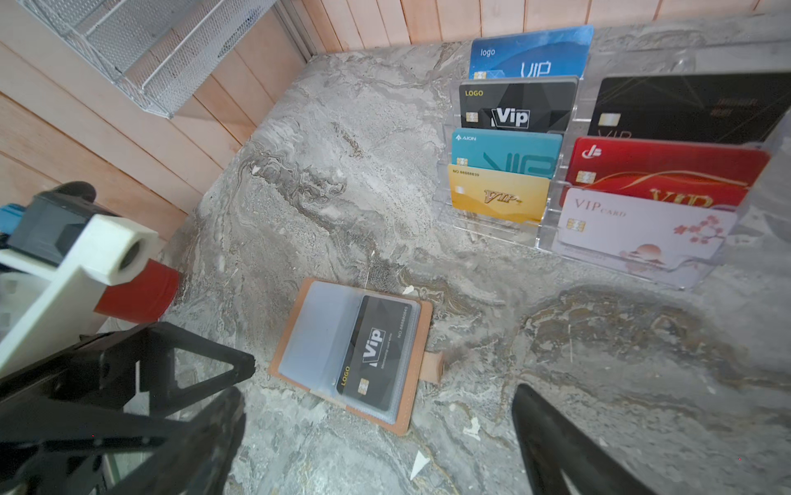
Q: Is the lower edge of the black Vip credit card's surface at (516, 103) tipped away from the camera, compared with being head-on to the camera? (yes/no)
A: yes
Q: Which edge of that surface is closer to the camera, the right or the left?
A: the right edge
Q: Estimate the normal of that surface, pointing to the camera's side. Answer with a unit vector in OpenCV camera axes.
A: (-0.53, 0.71, -0.46)
